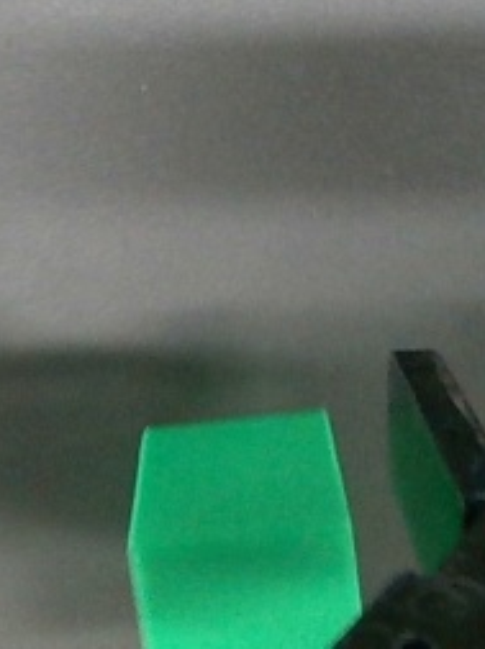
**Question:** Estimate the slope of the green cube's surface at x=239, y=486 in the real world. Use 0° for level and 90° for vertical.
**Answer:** 87°

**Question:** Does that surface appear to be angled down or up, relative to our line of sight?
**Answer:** Up

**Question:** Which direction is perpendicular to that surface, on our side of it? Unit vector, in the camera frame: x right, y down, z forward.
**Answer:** x=-0.09, y=-0.88, z=-0.46

